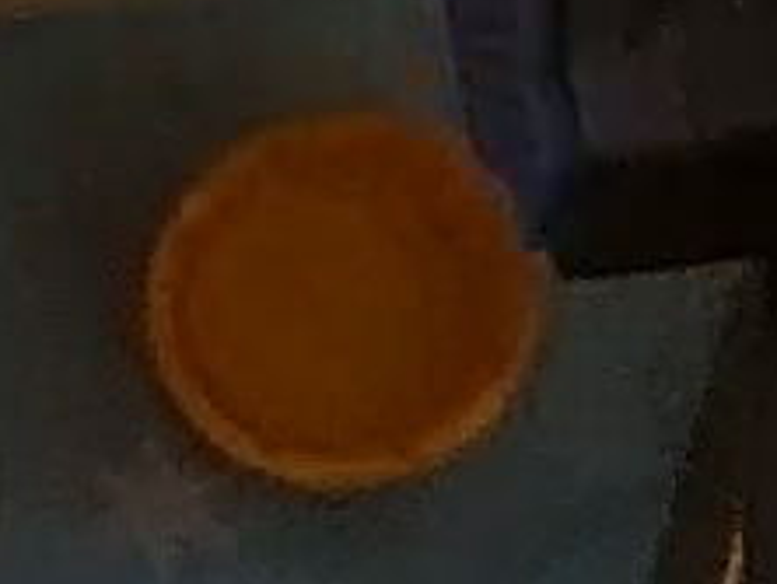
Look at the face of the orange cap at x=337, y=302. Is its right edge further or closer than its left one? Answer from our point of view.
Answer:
Further
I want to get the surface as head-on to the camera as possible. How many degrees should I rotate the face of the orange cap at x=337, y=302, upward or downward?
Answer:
0 degrees
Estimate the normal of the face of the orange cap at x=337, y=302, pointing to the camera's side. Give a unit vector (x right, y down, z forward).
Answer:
(0.30, 0.00, -0.95)
